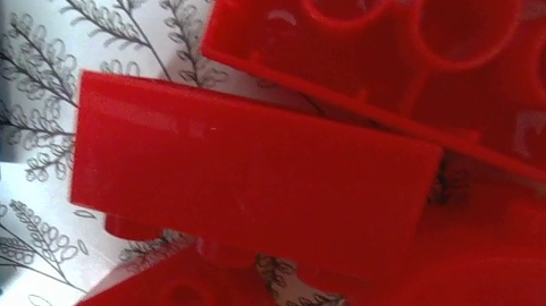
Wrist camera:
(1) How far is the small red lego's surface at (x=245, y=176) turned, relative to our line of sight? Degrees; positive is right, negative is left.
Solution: -7
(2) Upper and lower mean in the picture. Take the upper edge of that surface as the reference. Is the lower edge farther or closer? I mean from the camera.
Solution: farther
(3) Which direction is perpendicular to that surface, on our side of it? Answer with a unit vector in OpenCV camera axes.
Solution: [-0.06, 0.12, -0.99]
